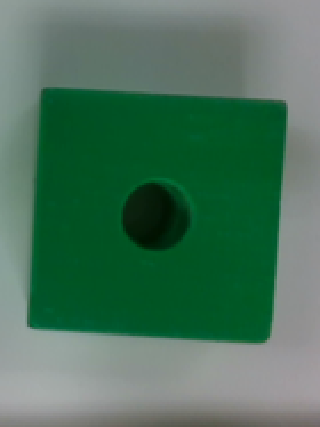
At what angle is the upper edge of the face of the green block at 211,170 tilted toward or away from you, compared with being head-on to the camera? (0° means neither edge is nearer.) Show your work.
Normal (right, down, forward): x=0.19, y=0.09, z=-0.98
Result: toward by 2°
